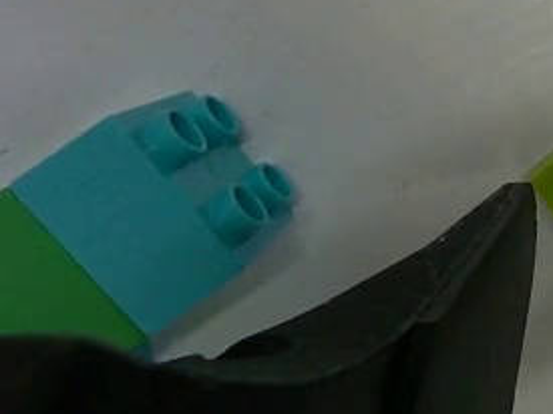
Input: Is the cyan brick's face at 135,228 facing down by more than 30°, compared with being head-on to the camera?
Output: No
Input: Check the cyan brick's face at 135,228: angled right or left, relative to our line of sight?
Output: Left
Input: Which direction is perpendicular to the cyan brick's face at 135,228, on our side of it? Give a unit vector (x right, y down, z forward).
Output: (-0.26, 0.26, -0.93)
